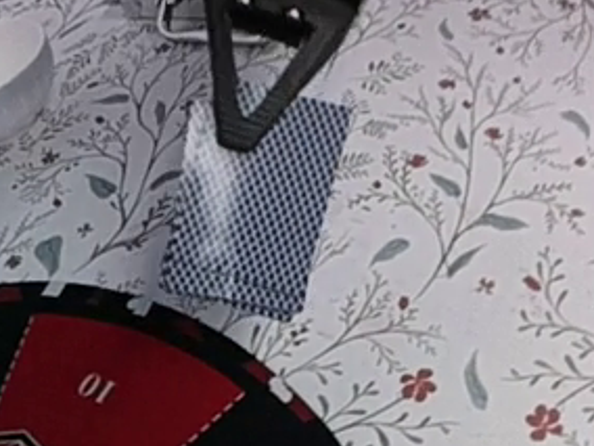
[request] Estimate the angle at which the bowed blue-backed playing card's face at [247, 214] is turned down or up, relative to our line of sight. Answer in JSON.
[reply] {"direction": "up", "degrees": 6}
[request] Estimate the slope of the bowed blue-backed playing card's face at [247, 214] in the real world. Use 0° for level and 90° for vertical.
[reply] 38 deg.
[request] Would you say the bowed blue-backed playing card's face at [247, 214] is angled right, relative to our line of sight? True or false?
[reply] False.
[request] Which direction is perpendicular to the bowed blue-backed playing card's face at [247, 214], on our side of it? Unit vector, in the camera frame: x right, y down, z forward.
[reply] x=-0.07, y=-0.09, z=-0.99
